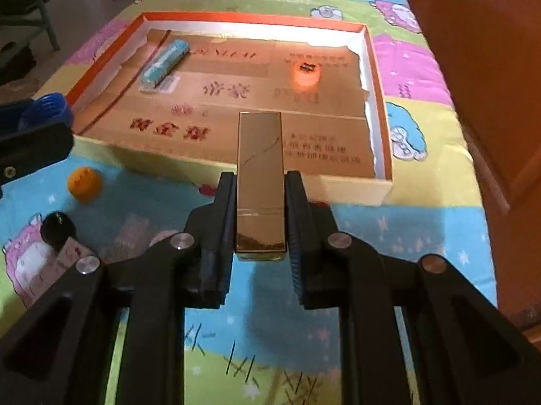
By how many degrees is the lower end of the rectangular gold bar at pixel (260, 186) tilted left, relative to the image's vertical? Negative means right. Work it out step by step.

Ends: lower (259, 260); upper (261, 112)
Result: 1

